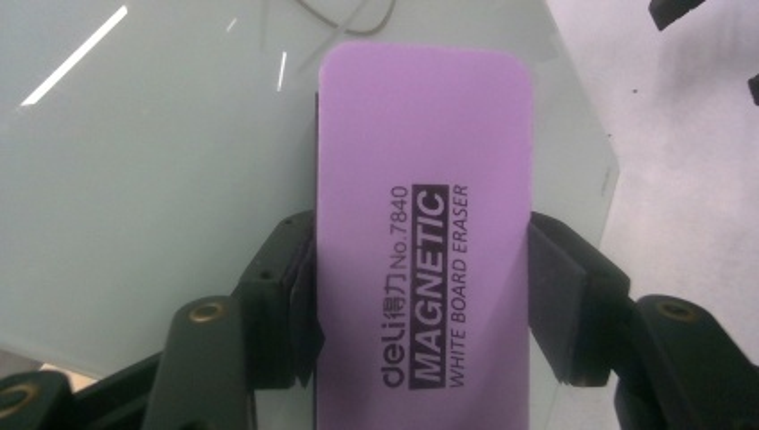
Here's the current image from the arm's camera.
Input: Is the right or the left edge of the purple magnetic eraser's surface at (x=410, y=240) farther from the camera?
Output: Right.
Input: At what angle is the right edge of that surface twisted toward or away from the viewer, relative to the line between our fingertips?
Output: 6 deg away.
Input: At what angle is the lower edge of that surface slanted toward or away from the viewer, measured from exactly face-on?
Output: 2 deg toward.
